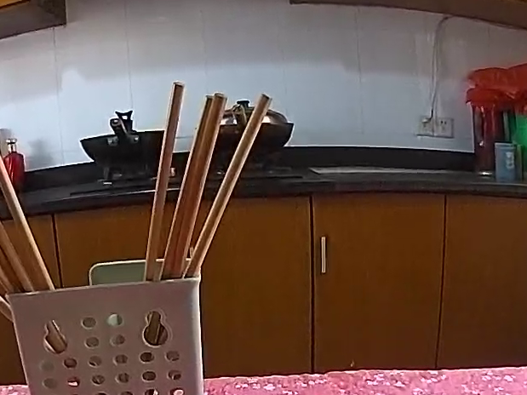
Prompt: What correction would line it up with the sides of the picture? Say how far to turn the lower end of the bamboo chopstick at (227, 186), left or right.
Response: turn it 23° right

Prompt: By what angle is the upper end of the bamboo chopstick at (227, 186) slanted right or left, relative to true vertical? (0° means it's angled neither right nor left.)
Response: 25° right

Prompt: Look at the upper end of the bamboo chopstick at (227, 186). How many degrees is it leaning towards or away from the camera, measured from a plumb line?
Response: 8° towards

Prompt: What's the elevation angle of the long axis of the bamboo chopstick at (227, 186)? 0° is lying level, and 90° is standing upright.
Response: 64°

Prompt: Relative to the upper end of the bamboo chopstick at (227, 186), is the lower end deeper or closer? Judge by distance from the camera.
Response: deeper

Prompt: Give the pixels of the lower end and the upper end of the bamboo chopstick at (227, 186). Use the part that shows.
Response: (189, 278) and (266, 95)

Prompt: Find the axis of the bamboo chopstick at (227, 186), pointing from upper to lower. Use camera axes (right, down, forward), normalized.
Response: (-0.40, 0.90, 0.18)

